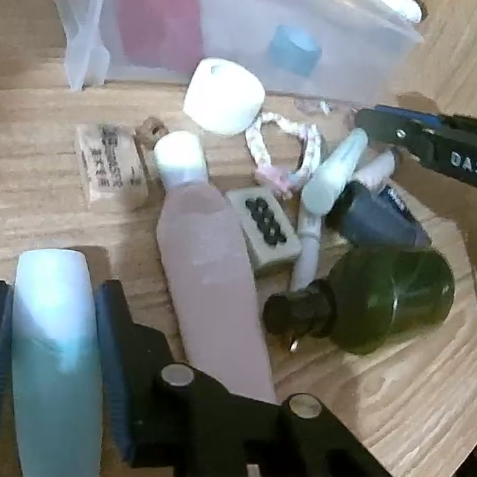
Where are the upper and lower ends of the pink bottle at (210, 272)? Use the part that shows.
(167, 134) and (243, 412)

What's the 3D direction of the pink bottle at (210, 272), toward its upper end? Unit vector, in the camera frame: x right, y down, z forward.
(-0.31, -0.88, 0.37)

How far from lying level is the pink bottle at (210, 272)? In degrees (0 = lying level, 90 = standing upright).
3°

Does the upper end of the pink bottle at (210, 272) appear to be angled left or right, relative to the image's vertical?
left

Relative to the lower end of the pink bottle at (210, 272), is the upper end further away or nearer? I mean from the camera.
further away

